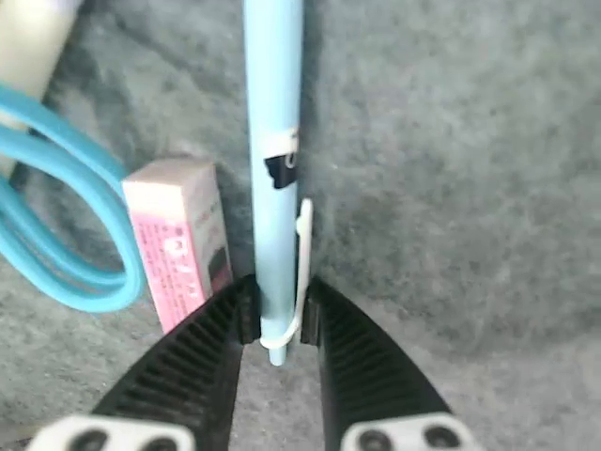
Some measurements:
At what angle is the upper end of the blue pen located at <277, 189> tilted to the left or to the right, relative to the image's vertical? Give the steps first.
Ends: upper <269, 0>; lower <284, 364>
Result: Left by 2°.
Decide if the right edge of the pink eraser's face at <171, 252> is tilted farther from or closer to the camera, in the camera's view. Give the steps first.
Normal (right, down, forward): [-0.18, 0.53, -0.83]
Result: Closer.
